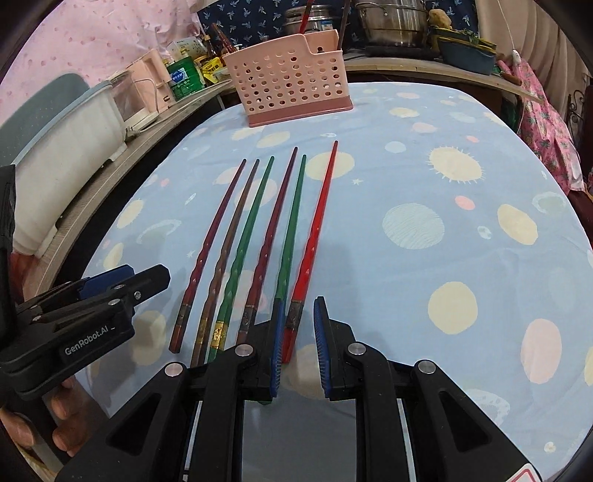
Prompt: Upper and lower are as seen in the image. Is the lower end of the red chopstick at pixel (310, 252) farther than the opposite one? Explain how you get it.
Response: Ends: lower (281, 363); upper (336, 140)
Axis, upper to lower (right, down, forward): x=-0.23, y=0.78, z=-0.58
Result: no

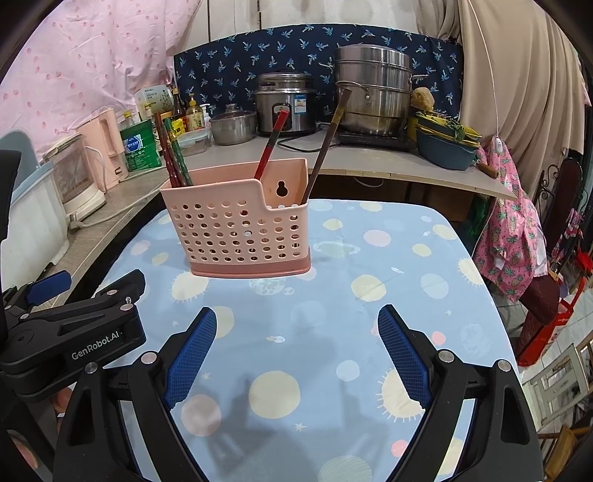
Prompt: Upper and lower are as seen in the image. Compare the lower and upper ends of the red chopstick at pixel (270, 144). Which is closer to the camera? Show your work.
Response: Ends: upper (286, 109); lower (256, 179)
Axis, lower to upper (right, down, forward): x=0.40, y=-0.68, z=-0.61
Result: the upper end

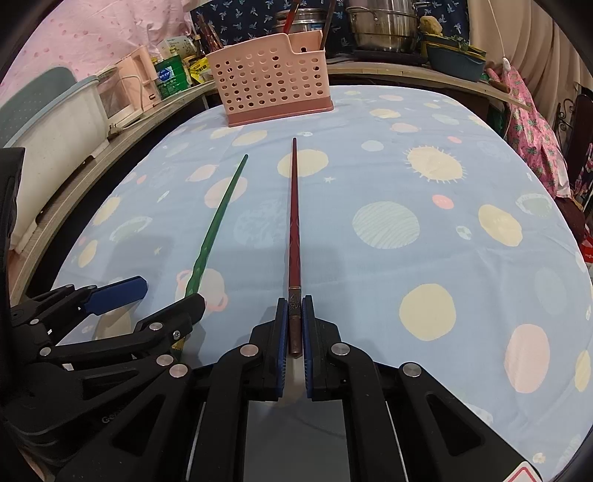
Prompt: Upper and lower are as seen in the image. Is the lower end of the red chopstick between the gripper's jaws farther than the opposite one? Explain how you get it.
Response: Ends: lower (295, 357); upper (294, 138)
Axis, upper to lower (right, down, forward): x=0.01, y=0.75, z=-0.66
Result: no

